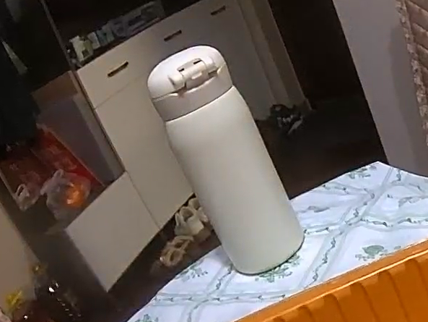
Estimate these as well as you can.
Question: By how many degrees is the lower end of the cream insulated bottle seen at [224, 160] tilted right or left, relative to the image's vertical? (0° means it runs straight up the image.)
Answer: 25° right

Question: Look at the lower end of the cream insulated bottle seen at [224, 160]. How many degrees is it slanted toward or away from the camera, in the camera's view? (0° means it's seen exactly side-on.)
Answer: 19° away from the camera

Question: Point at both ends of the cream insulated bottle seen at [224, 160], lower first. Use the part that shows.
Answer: [276, 268] and [176, 52]

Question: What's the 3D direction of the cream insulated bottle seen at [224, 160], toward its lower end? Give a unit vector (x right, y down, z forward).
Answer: x=0.42, y=0.85, z=0.31

